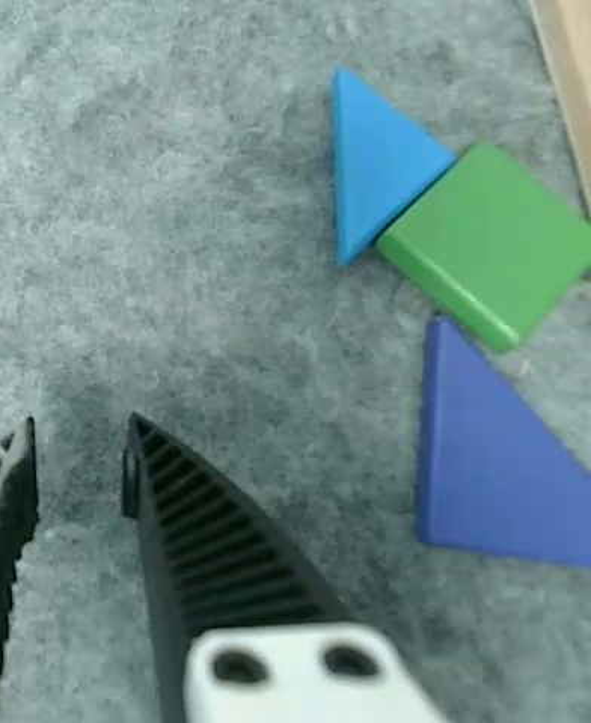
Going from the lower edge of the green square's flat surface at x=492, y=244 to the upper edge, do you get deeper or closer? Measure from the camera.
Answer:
deeper
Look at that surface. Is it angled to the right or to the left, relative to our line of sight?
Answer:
right
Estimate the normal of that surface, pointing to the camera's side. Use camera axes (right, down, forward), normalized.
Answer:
(0.26, -0.26, -0.93)
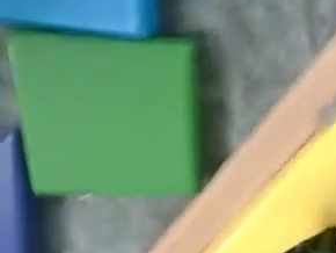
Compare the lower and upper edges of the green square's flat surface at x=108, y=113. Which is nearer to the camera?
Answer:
upper
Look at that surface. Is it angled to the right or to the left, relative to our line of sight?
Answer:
left
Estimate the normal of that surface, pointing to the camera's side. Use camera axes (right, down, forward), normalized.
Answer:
(-0.25, 0.36, -0.90)
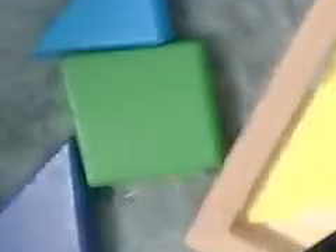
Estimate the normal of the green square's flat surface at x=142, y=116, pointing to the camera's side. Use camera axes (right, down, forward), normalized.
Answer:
(-0.27, 0.24, -0.93)
